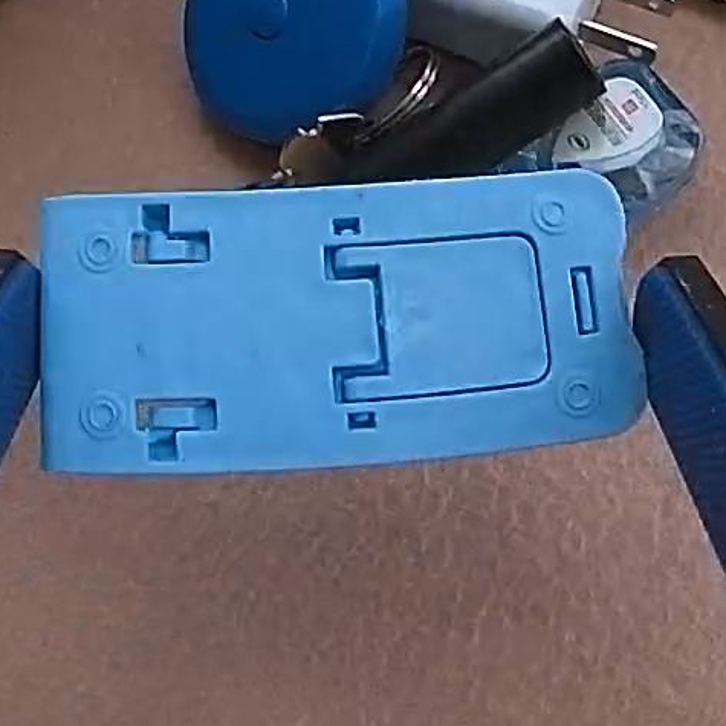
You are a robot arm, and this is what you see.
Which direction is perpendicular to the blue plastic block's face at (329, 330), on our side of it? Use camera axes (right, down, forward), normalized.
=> [0.10, -0.07, -0.99]
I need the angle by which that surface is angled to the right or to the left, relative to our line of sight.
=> 4° right
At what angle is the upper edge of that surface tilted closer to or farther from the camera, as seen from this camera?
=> 6° farther
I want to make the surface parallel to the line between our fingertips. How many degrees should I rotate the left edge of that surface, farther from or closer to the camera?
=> turn it 4° farther from the camera
